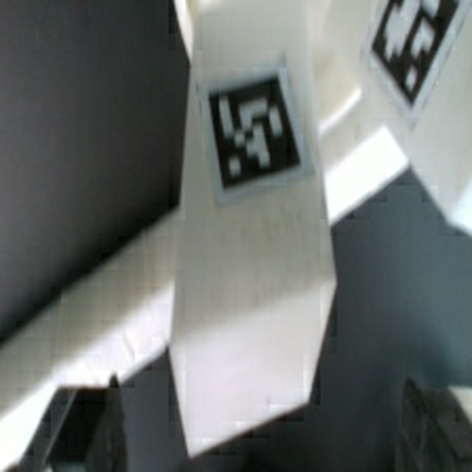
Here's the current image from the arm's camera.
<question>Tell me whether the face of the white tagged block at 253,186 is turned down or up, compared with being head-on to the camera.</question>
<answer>up</answer>
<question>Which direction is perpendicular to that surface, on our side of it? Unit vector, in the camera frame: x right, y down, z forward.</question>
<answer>[-0.01, -0.58, -0.81]</answer>
